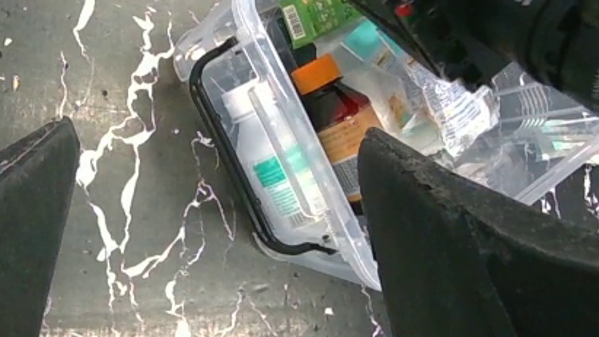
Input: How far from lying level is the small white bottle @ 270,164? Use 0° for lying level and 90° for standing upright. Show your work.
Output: Ends: lower 303,245; upper 239,86
Axis, upper to lower (right, down, forward): (0.37, 0.92, 0.15)
Up: (0.47, -0.05, -0.88)
Result: 0°.
